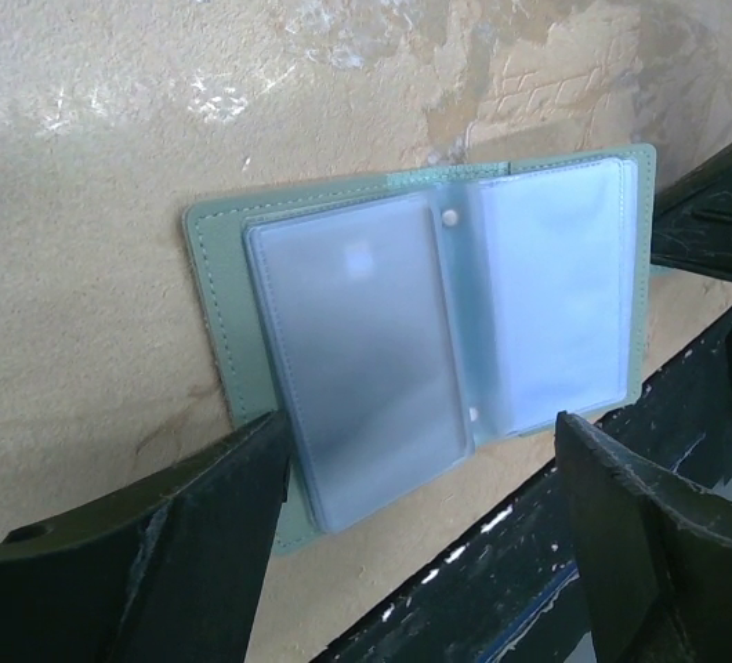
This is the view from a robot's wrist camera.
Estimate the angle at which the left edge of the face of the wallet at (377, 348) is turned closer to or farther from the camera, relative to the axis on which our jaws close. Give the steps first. Normal (right, down, forward): [0.50, 0.17, -0.85]
Line between the fingertips: [0.99, 0.00, -0.14]
Result: 38 deg closer
